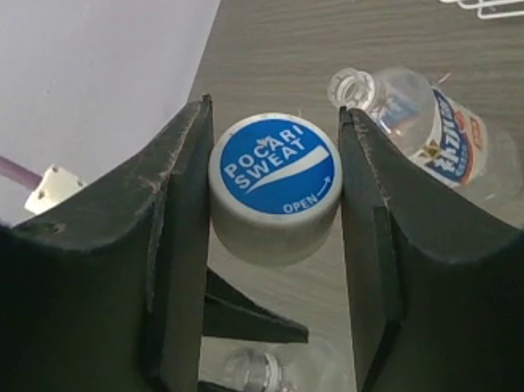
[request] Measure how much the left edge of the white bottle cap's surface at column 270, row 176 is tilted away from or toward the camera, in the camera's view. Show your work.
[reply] Normal (right, down, forward): [0.08, -0.54, -0.84]
Result: Toward by 7°
